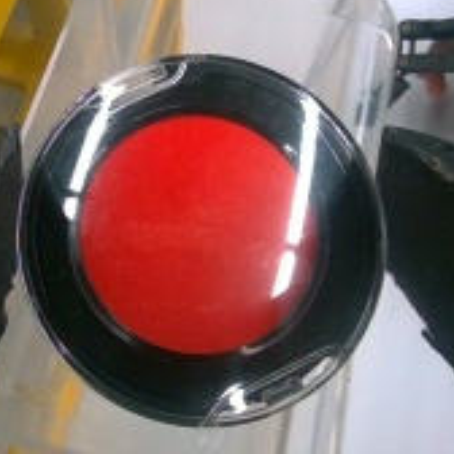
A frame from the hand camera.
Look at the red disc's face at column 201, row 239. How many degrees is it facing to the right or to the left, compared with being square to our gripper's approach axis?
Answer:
2 degrees right
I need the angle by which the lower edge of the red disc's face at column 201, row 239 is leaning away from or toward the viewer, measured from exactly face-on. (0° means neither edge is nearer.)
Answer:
3 degrees toward
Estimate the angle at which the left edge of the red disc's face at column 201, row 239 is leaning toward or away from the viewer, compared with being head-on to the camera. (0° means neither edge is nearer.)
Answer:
7 degrees toward
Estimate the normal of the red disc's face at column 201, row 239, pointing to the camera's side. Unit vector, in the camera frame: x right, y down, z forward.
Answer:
(0.16, -0.08, -0.98)
